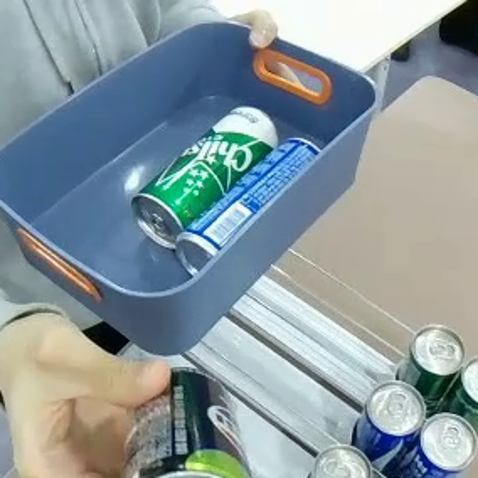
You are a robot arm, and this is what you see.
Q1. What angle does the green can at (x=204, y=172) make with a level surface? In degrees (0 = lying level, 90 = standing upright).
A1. 0°

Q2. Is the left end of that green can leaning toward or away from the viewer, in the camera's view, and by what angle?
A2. Toward the viewer by 32°

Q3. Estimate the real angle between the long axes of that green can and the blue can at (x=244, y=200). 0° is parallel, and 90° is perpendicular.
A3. 2°

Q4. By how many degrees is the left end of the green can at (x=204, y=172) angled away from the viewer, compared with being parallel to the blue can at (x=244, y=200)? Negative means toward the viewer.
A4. -1

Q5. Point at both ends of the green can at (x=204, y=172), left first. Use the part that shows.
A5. (x=143, y=231) and (x=267, y=115)

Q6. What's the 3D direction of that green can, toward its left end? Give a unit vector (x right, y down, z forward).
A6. (-0.59, 0.64, -0.49)

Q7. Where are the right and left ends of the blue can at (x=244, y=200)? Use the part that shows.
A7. (x=310, y=140) and (x=179, y=262)

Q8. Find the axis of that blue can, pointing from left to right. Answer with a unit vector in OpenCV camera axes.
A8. (0.62, -0.62, 0.49)

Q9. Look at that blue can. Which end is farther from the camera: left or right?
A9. The right end

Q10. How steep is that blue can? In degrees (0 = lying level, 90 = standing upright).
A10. 0°

